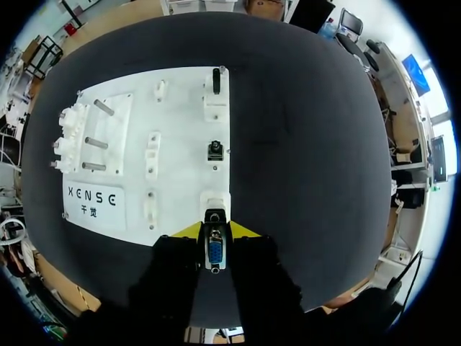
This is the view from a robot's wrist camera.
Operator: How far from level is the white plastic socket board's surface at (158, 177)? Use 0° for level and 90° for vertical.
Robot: 1°
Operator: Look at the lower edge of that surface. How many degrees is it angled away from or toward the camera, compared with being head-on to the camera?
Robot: 1° toward the camera
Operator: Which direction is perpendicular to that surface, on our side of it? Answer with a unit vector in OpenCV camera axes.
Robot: (0.14, -0.04, -0.99)
